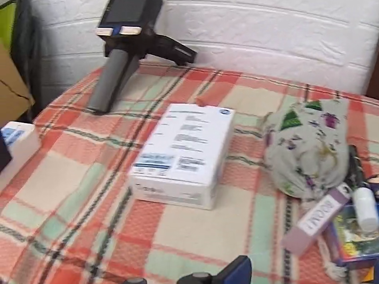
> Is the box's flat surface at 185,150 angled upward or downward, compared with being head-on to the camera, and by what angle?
50 degrees upward
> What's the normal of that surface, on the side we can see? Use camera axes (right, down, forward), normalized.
x=-0.07, y=-0.78, z=-0.62
